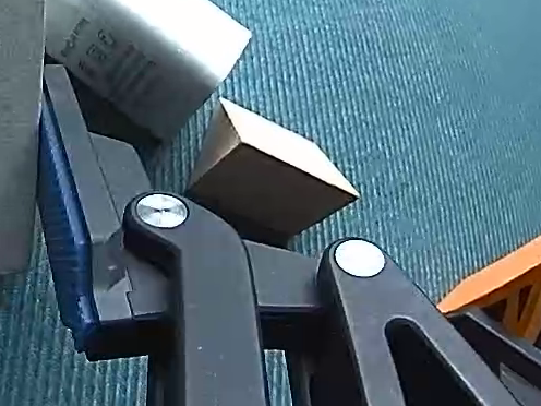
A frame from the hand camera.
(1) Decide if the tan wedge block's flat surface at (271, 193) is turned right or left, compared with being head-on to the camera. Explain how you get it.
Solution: Normal (right, down, forward): (-0.19, 0.84, -0.51)
Result: left
